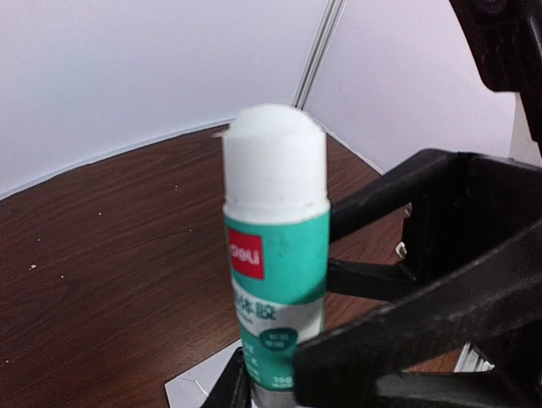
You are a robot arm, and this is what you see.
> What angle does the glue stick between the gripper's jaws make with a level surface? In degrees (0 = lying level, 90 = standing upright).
59 degrees
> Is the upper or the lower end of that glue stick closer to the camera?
Upper
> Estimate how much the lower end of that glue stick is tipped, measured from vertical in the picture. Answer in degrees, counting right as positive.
-1
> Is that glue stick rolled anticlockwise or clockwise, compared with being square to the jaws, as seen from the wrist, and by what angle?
Clockwise by 1 degree
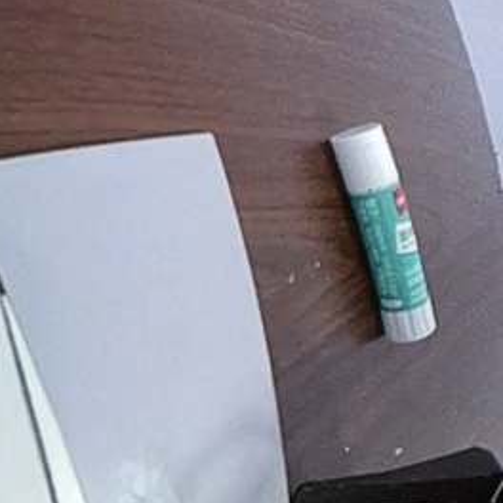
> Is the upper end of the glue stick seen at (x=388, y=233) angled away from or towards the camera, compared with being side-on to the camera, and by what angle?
Towards by 14 degrees
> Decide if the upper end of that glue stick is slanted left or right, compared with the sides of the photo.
Left
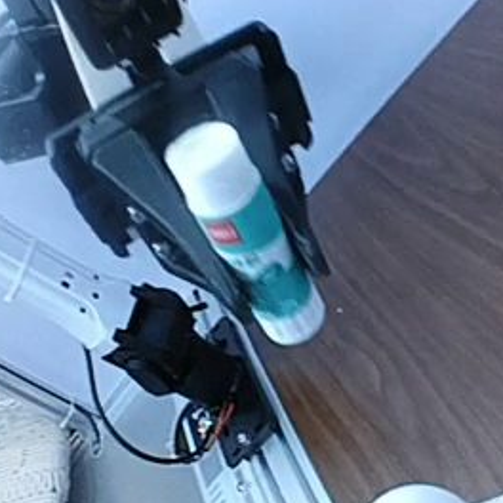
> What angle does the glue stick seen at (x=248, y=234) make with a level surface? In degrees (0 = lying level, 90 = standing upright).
65 degrees
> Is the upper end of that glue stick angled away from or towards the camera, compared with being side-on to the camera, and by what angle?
Towards by 37 degrees
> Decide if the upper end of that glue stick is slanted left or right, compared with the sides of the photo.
Left
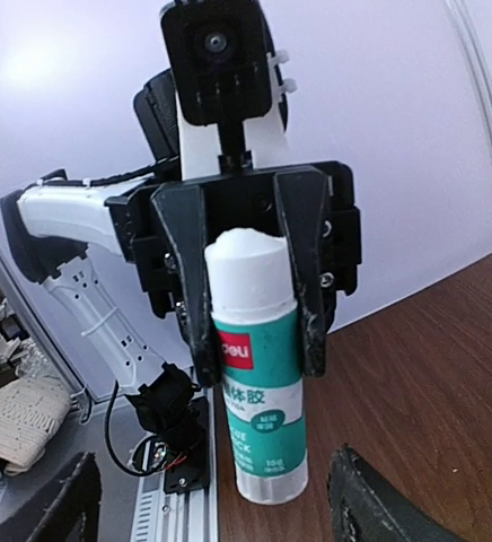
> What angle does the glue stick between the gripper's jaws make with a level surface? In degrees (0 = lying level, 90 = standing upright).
73 degrees
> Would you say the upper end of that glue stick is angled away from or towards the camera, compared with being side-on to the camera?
Towards
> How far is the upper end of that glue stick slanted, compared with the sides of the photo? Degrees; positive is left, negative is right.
8
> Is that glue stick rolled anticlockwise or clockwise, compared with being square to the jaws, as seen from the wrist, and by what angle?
Anticlockwise by 8 degrees
